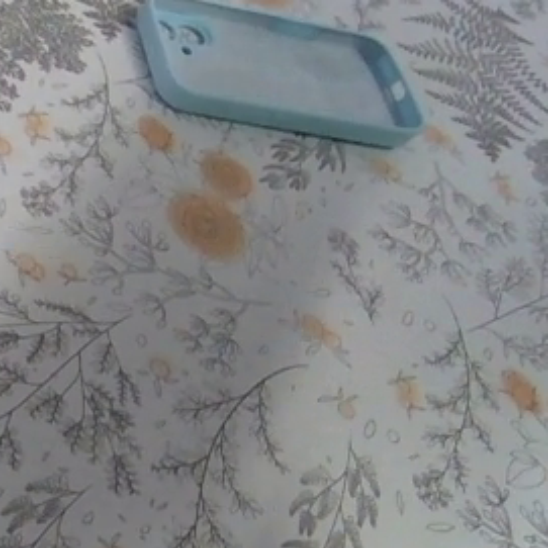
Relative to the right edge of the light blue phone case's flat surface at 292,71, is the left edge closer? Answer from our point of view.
Yep
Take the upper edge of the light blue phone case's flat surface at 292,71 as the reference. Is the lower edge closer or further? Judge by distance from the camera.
Closer
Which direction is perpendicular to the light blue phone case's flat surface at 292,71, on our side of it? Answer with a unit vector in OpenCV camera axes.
x=0.62, y=-0.58, z=-0.52
